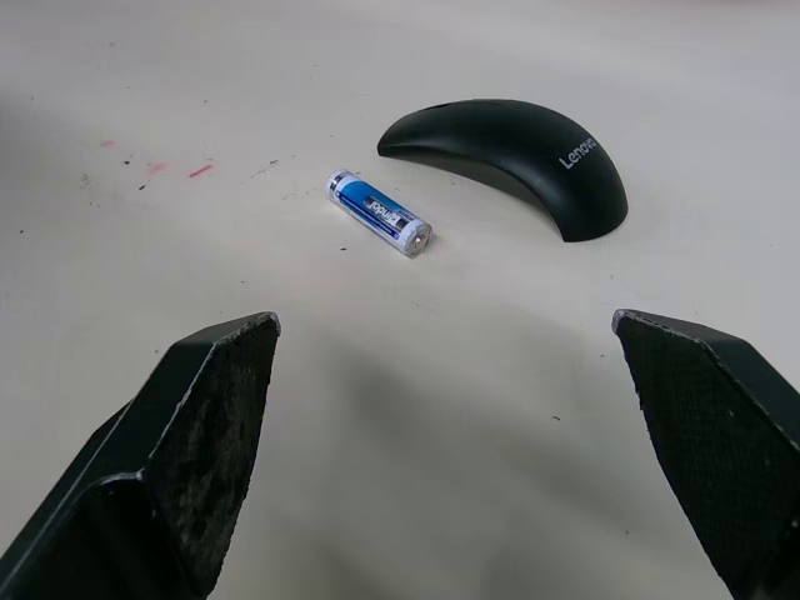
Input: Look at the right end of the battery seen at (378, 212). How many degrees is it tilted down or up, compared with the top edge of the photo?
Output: Down by 36 degrees
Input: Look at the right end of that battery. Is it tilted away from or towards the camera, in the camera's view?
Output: Towards
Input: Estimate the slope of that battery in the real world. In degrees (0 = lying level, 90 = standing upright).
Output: 2 degrees
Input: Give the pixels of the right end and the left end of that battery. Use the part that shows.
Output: (426, 246) and (330, 178)
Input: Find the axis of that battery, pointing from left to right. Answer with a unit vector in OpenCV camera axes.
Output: (0.67, 0.55, -0.49)
